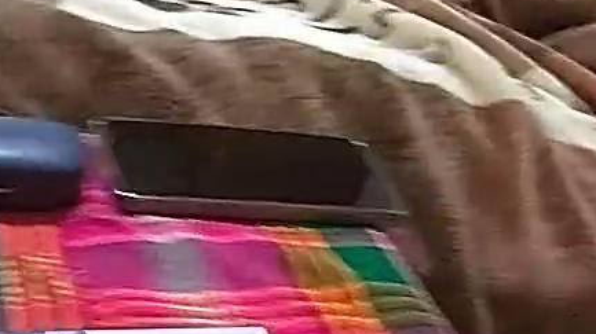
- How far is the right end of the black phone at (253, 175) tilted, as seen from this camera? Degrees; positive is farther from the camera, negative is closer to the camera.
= 22
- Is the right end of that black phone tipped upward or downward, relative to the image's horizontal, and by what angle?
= 6° down
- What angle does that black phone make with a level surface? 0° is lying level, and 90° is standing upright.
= 1°
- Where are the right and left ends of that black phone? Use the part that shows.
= (407, 193) and (98, 161)
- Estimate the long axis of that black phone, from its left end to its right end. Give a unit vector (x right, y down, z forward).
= [0.91, 0.10, 0.41]
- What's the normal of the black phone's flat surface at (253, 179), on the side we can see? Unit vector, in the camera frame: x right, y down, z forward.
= [0.31, -0.82, -0.48]
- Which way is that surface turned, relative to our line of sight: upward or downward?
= up
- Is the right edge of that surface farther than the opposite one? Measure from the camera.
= yes
